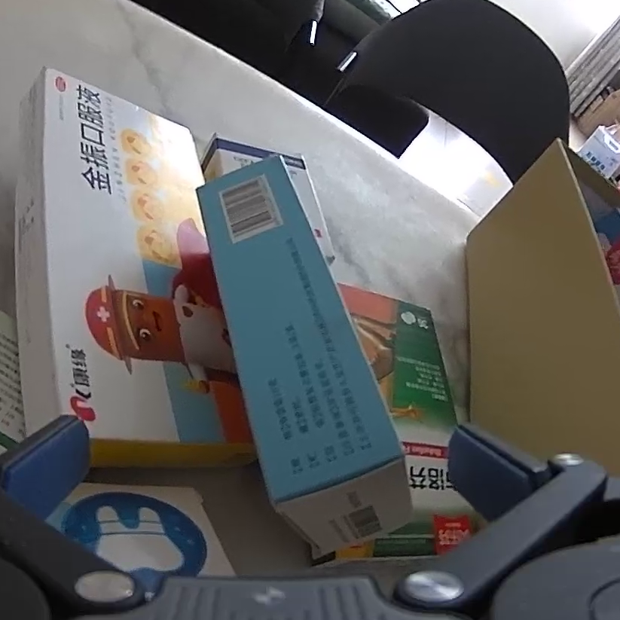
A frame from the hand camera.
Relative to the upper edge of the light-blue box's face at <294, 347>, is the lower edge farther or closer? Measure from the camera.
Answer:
Closer
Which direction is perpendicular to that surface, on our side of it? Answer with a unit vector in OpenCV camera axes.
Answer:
(-0.20, -0.56, -0.80)
